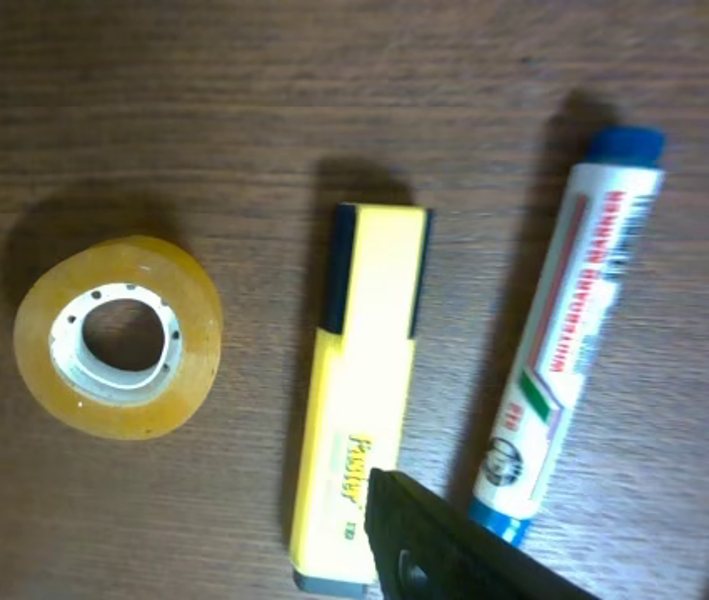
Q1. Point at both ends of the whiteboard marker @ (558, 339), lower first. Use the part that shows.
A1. (491, 534) and (631, 127)

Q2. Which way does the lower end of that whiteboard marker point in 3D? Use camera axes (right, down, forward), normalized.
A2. (-0.21, 0.96, 0.20)

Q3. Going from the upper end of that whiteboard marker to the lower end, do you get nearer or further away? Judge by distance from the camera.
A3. Further away.

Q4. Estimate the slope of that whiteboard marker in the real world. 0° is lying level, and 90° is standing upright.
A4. 0 degrees.

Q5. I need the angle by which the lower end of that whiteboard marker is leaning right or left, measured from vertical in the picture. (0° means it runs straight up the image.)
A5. 19 degrees left.

